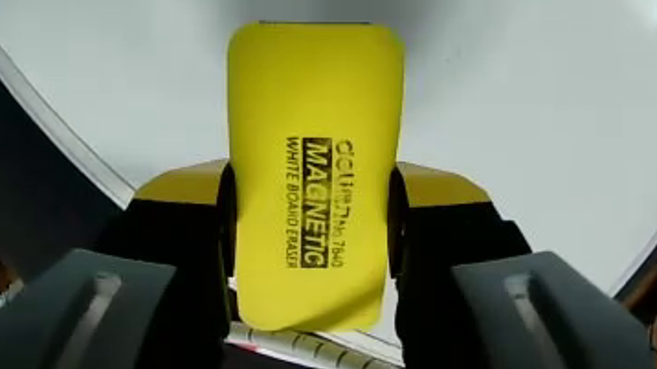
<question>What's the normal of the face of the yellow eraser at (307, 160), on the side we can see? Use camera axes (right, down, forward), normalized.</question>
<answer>(0.05, 0.33, -0.94)</answer>
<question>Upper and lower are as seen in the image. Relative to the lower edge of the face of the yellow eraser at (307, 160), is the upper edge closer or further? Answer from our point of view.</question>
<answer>closer</answer>
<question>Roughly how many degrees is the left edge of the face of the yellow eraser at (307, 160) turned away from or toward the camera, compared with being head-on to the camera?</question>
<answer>0°</answer>
